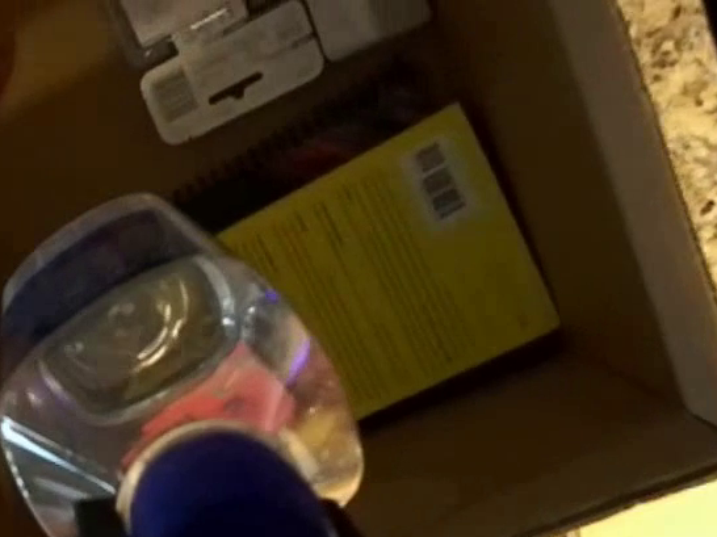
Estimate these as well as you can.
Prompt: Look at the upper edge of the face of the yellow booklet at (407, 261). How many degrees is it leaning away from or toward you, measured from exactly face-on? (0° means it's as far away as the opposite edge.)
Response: Toward by 5°

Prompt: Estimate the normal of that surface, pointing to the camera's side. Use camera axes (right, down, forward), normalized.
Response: x=0.08, y=0.10, z=-0.99

